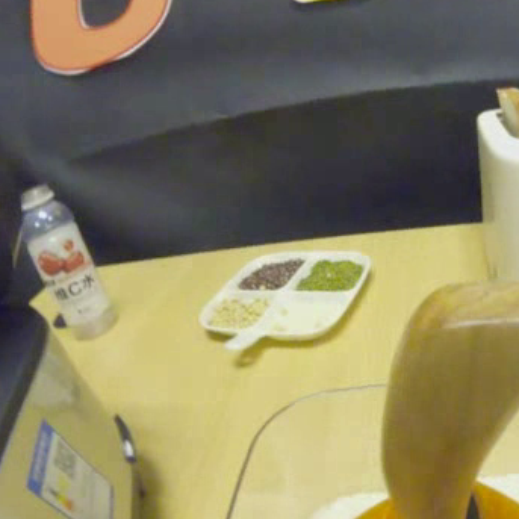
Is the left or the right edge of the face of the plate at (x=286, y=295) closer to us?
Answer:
the right edge
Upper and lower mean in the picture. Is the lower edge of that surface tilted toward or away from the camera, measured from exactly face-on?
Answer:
toward the camera
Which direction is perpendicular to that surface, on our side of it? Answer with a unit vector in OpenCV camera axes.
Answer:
x=-0.28, y=-0.86, z=-0.42
